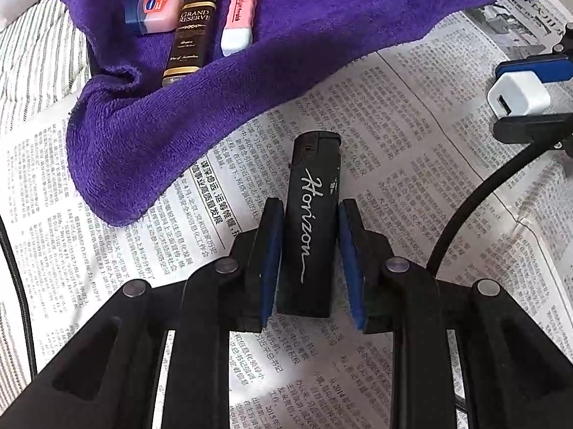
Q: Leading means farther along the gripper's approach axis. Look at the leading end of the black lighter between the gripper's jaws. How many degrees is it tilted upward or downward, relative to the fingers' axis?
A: 46° up.
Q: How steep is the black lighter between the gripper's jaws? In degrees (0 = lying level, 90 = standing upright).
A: 1°.
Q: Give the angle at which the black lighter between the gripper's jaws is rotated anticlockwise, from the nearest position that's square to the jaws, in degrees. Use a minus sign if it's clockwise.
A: -7
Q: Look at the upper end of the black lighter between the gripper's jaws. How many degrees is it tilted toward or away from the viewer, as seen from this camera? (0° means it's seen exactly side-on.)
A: 12° away.
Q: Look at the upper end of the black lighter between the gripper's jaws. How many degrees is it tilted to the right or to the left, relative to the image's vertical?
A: 5° right.
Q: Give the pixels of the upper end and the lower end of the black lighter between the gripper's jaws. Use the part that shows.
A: x=318, y=130 and x=302, y=316
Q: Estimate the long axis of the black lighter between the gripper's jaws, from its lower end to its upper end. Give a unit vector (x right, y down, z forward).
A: [0.11, -0.97, 0.21]
